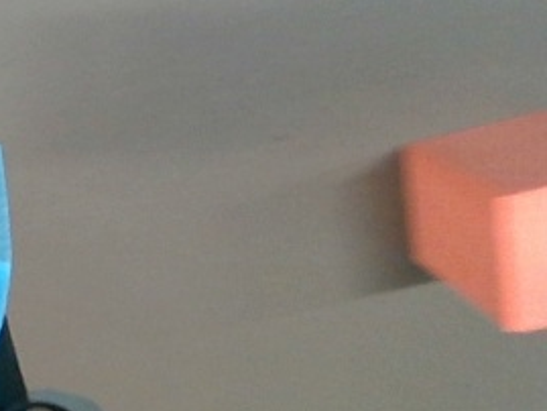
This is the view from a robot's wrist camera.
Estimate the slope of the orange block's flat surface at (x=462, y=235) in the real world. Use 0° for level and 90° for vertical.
87 deg.

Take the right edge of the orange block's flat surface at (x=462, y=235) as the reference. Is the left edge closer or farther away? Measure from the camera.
Farther away.

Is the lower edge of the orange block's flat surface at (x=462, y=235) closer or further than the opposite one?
Further.

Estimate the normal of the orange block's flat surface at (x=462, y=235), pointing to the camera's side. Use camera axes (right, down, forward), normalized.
[-0.93, 0.16, -0.32]

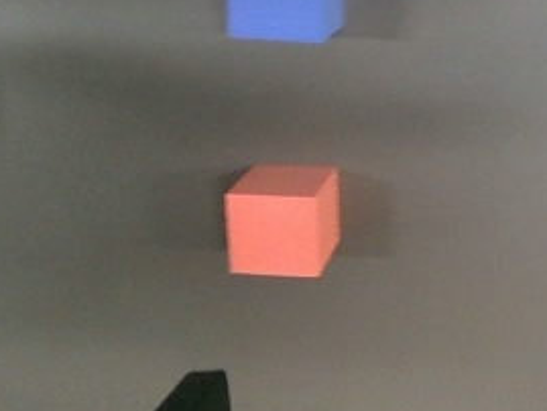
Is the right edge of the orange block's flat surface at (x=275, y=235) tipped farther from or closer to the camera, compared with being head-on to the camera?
Closer.

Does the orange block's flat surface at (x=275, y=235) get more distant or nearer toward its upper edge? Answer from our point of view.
Nearer.

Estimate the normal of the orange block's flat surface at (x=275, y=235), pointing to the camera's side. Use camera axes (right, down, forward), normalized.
[-0.29, 0.39, -0.87]

